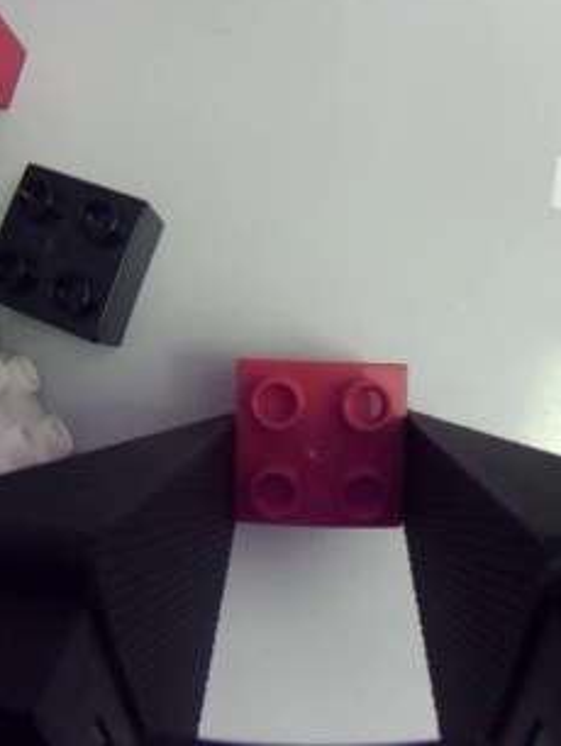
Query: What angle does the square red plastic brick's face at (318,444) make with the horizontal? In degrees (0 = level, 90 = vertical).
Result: 5 degrees.
